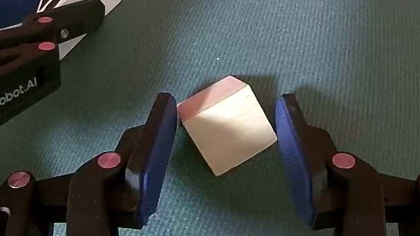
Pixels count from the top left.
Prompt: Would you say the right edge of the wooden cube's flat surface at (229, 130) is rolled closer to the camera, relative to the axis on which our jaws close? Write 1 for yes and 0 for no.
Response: 0

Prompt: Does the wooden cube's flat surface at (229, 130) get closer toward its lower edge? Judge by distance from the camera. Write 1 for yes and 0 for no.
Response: 0

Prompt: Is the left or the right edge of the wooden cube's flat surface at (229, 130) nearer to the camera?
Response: The left edge.

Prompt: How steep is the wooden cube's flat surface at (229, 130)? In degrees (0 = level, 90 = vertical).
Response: 48 deg.

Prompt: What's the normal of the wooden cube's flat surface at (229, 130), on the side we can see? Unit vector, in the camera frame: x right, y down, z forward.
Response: (0.25, 0.30, -0.92)

